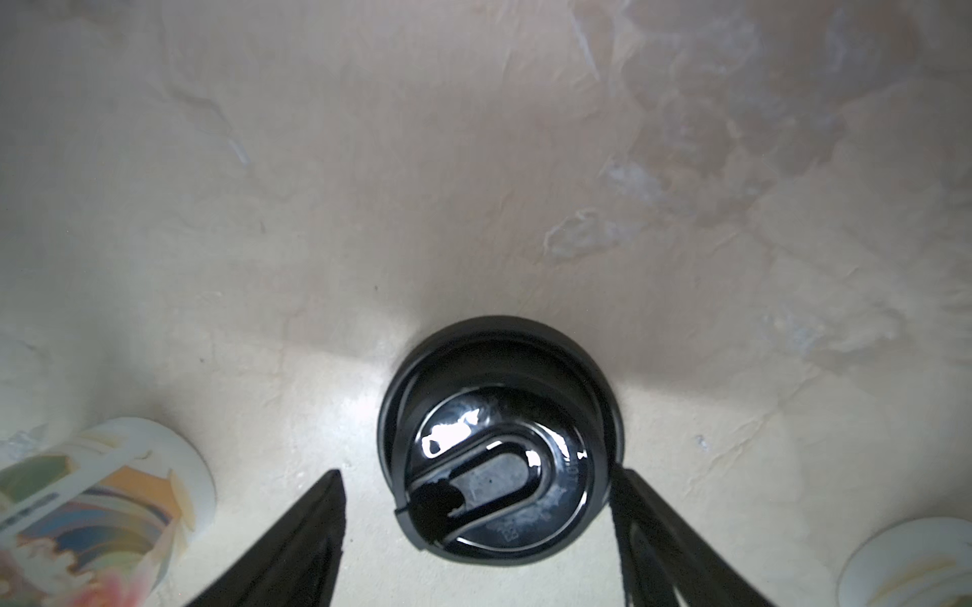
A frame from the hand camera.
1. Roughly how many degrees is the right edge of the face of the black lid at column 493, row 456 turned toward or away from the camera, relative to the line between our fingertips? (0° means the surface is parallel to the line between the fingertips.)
0°
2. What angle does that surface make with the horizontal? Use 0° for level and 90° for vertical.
4°
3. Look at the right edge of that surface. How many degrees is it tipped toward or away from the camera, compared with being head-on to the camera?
1° away
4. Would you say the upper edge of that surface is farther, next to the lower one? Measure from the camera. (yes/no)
no
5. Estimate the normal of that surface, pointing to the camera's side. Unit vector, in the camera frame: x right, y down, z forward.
[0.00, 0.17, -0.98]
